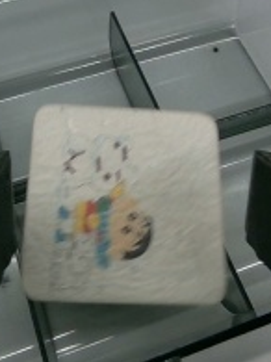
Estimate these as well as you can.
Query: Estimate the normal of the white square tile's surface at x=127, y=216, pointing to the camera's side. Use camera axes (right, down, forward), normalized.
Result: (0.12, -0.21, -0.97)
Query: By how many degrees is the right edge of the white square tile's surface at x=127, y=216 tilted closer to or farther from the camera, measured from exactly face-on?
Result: Farther by 6°.
